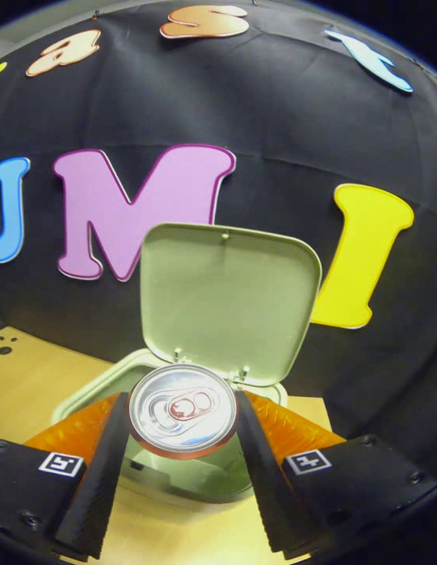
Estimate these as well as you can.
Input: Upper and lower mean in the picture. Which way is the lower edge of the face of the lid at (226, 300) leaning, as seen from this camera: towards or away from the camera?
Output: away
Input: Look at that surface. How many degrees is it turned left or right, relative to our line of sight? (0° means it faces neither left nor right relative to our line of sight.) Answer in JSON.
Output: {"direction": "left", "degrees": 19}
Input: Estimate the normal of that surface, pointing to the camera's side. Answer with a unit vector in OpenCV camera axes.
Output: x=-0.34, y=0.29, z=-0.90
